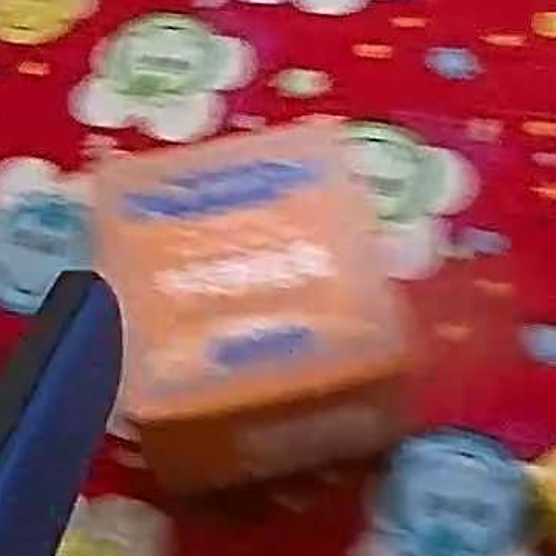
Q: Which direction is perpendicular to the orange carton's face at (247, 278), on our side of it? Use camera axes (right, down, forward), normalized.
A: x=-0.06, y=-0.42, z=-0.90
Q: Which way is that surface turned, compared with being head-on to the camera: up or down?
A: Up
